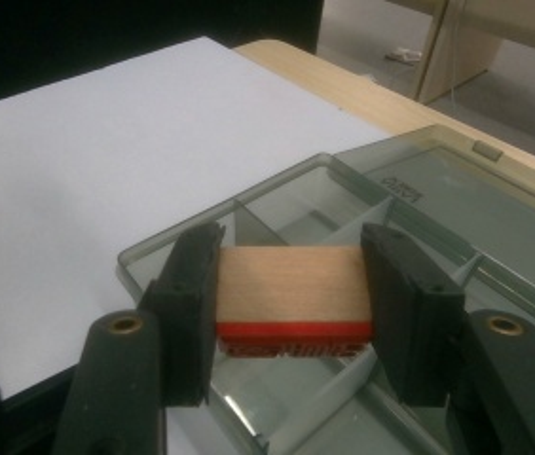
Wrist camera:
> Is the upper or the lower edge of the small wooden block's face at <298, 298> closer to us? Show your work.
Normal (right, down, forward): x=0.06, y=-0.31, z=-0.95
Result: The lower edge
